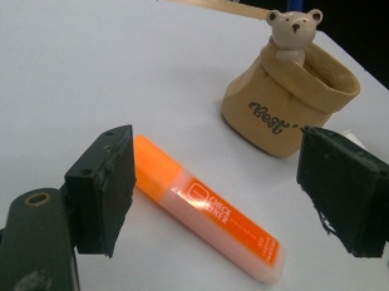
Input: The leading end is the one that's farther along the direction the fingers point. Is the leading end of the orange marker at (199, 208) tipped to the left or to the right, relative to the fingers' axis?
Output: to the left
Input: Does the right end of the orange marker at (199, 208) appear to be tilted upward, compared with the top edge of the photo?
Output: no
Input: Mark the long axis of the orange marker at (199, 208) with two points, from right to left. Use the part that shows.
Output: (282, 273) and (125, 149)
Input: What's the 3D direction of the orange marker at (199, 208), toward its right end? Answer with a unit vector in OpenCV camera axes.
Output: (0.79, 0.61, -0.05)
